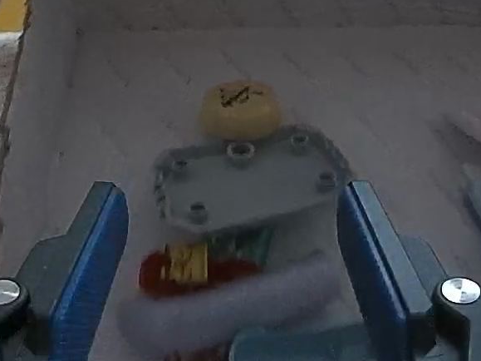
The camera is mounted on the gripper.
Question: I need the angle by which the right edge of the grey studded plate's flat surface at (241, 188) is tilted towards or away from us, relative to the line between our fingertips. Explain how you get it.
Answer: Normal (right, down, forward): (0.06, -0.49, -0.87)
Line between the fingertips: (1.00, 0.00, 0.02)
Result: Away by 2 degrees.

